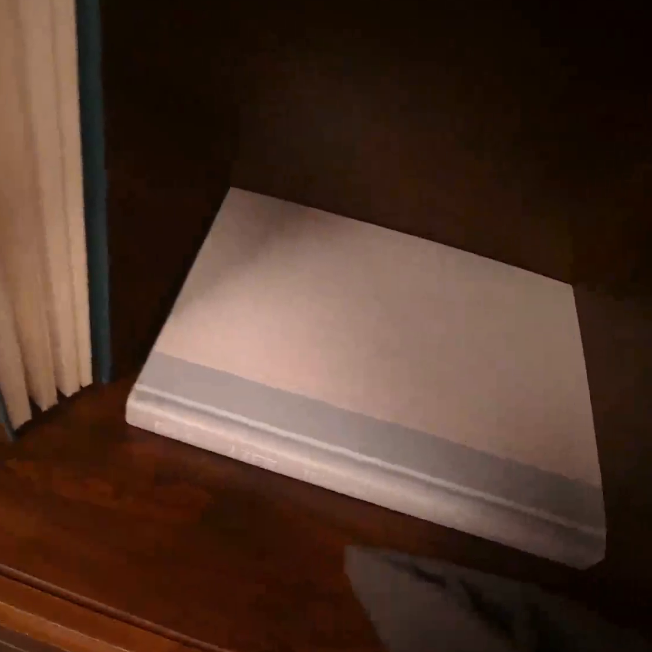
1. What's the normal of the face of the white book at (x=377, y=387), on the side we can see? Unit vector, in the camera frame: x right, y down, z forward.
x=0.26, y=-0.67, z=-0.69
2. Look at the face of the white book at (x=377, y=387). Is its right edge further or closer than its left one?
further
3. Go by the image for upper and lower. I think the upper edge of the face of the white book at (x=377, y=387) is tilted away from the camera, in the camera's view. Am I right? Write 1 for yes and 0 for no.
1
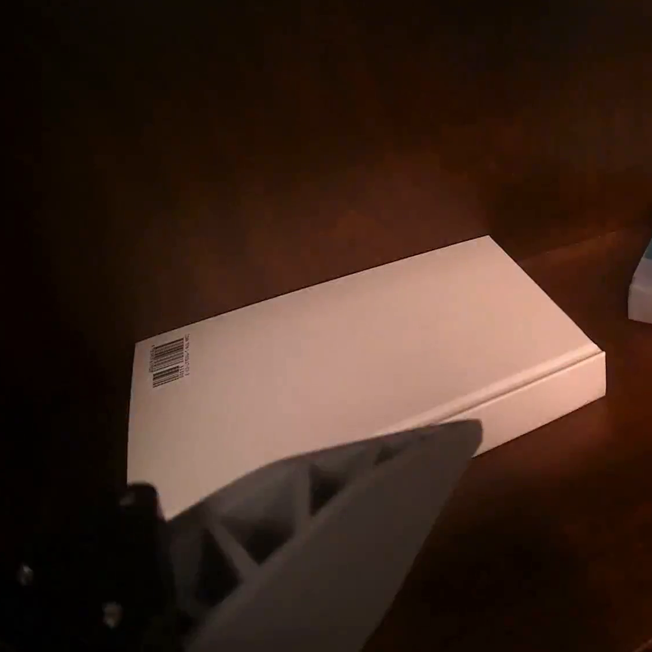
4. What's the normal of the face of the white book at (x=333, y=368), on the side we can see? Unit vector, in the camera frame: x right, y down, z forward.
x=-0.27, y=-0.79, z=-0.55
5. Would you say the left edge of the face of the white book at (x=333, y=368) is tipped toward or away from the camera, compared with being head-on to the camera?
away from the camera
